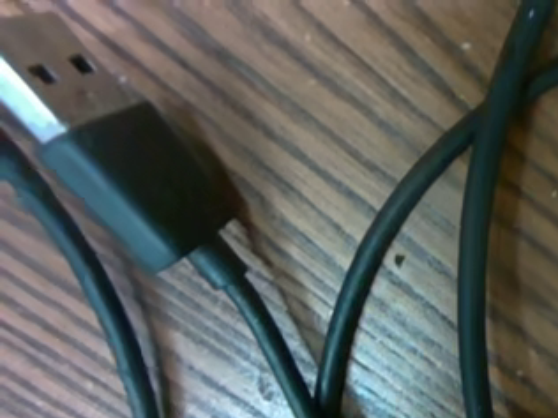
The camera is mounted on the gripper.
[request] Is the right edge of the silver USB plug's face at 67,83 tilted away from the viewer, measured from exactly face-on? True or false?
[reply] true
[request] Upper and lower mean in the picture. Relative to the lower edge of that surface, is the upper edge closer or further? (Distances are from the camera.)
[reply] further
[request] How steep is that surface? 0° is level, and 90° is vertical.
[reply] 73°
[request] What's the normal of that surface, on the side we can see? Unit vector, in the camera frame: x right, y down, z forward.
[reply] (0.52, -0.56, -0.64)
